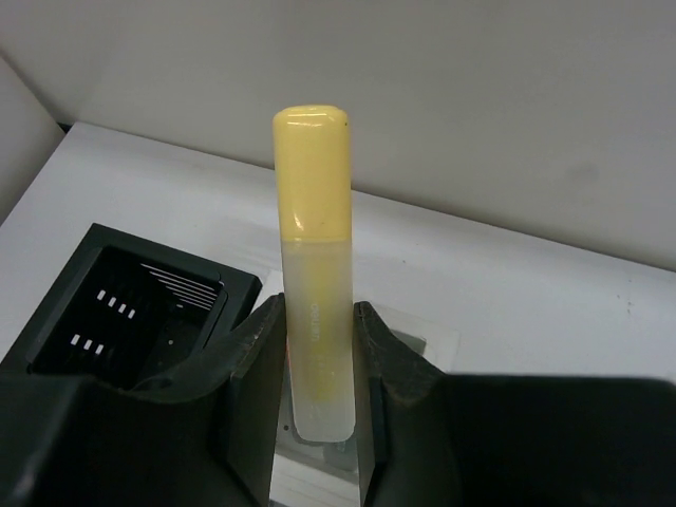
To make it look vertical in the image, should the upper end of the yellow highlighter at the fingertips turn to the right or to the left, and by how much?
Turn it right by 2 deg
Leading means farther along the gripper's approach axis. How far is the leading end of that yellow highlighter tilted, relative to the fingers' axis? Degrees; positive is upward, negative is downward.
57
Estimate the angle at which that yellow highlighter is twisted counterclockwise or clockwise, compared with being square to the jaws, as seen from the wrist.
CCW by 2 deg
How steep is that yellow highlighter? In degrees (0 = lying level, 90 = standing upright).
41 deg
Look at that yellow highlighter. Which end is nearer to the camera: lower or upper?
Upper
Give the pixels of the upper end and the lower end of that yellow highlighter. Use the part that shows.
(312, 106) and (324, 442)
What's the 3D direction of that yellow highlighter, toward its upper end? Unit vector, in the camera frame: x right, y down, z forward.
[-0.02, -0.96, -0.28]
